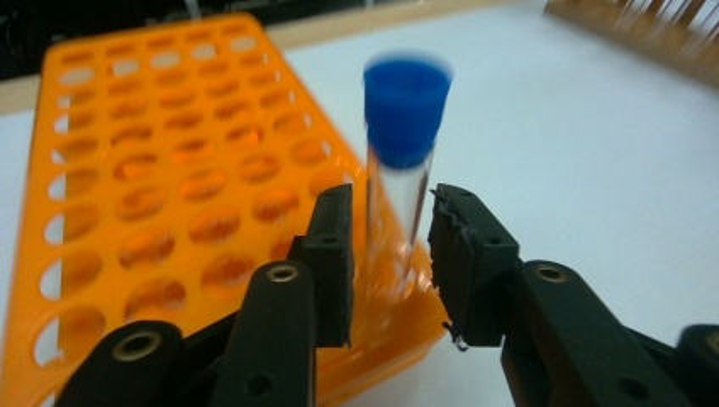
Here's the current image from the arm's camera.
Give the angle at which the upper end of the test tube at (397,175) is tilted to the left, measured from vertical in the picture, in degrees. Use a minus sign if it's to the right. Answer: -4
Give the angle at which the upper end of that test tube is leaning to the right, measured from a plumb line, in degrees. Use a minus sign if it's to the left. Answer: -2
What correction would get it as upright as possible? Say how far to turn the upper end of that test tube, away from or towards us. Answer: 0 degrees
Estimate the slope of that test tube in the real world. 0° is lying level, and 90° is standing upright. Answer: 88 degrees
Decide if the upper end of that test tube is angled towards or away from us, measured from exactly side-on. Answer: Towards
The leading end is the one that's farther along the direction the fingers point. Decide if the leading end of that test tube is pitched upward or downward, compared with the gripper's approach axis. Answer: Down
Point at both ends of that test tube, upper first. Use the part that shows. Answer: (406,54) and (388,291)
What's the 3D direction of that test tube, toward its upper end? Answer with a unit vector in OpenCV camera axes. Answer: [-0.02, -0.67, -0.74]
